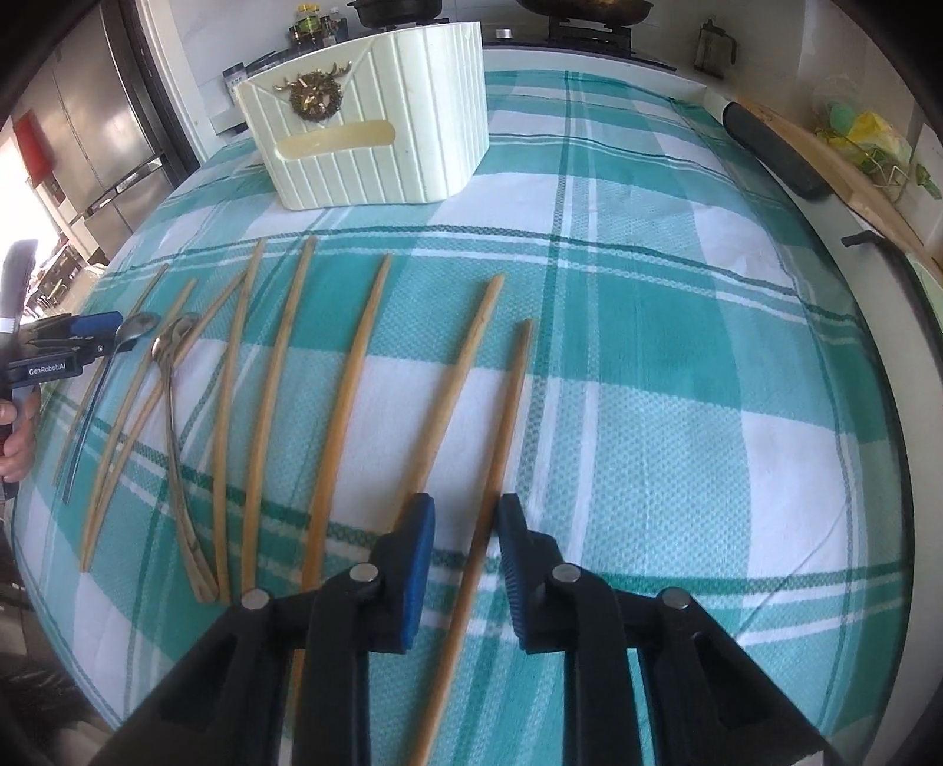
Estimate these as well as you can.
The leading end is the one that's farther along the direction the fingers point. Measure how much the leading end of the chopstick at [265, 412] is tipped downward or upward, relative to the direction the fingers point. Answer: 48 degrees up
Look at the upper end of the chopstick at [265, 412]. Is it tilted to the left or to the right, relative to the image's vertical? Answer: right
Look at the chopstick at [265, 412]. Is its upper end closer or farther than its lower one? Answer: farther
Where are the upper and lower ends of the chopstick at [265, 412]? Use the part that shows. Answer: [314, 237] and [249, 593]
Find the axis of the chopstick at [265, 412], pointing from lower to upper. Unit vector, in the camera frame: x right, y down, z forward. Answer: (-0.07, -0.86, 0.51)
